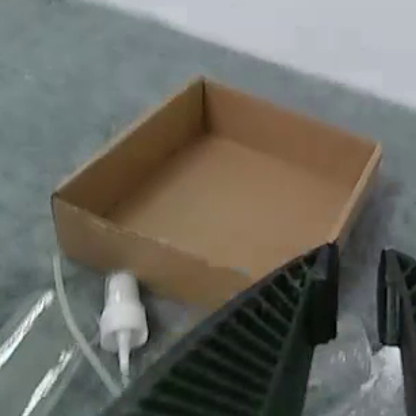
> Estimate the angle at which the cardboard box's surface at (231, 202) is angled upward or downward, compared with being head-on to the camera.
45° up.
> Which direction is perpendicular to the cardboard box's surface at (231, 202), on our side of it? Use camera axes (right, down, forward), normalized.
x=0.02, y=-0.70, z=-0.72
